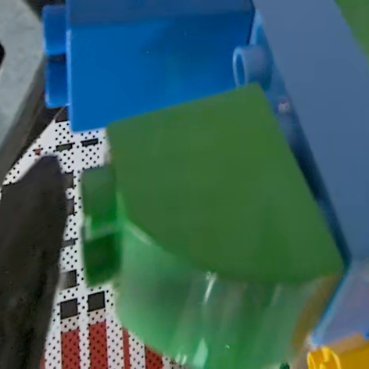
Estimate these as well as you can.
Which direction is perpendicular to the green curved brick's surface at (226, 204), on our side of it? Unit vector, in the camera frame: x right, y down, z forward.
[0.02, -0.44, -0.90]
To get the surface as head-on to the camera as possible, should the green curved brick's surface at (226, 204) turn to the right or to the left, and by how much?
Turn it 5 degrees left.
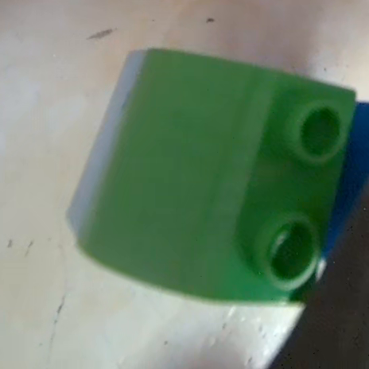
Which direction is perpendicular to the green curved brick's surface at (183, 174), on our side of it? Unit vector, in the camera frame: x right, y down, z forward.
[-0.68, -0.03, -0.74]
